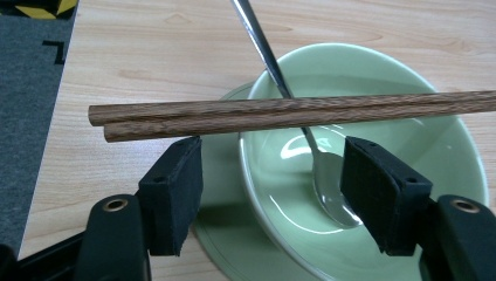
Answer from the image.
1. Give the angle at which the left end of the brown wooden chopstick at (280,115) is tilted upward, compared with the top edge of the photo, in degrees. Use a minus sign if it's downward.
-5
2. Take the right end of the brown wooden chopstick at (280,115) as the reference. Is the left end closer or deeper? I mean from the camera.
Closer
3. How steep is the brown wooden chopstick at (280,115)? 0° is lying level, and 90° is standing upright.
2 degrees
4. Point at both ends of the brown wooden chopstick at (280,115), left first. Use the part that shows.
(104,130) and (495,97)
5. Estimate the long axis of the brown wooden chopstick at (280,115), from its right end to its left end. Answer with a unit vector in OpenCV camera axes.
x=-0.97, y=0.10, z=-0.21
